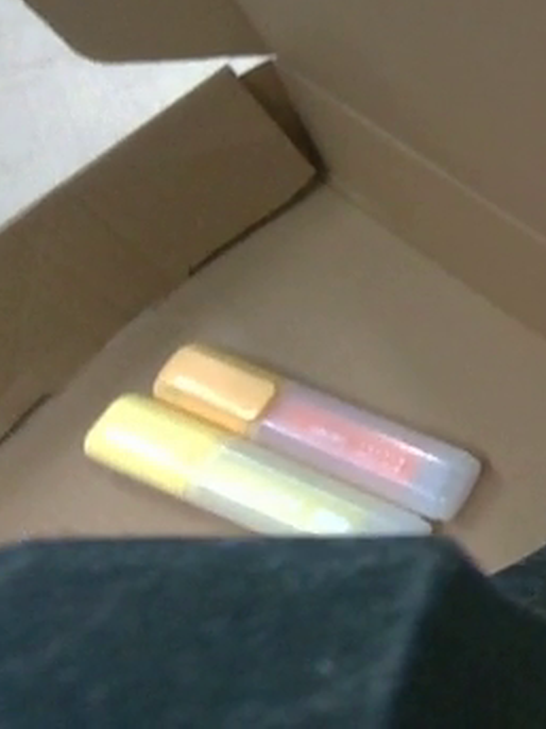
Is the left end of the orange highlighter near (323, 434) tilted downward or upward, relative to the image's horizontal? Up
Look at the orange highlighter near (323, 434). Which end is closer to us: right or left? Right
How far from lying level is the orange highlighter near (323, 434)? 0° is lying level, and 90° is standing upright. 3°
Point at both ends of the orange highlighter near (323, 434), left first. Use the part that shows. (165, 364) and (467, 497)
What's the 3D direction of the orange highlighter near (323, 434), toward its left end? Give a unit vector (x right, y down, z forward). x=-0.75, y=-0.39, z=0.53
